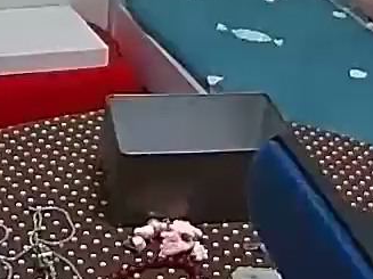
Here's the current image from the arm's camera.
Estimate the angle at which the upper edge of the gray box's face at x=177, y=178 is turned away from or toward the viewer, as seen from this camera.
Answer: toward by 35°
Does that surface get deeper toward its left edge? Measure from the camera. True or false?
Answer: false
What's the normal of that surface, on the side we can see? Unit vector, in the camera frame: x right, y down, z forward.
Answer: (0.19, 0.51, -0.84)
